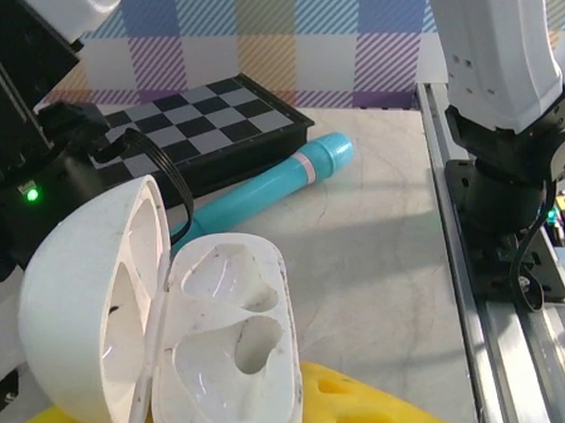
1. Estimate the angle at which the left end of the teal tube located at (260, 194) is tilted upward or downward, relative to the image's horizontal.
29 degrees downward
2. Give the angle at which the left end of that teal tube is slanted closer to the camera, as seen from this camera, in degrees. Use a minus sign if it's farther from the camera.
26
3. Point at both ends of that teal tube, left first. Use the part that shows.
(170, 243) and (352, 143)
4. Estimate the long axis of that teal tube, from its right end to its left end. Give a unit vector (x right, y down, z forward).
[-0.77, 0.45, -0.44]
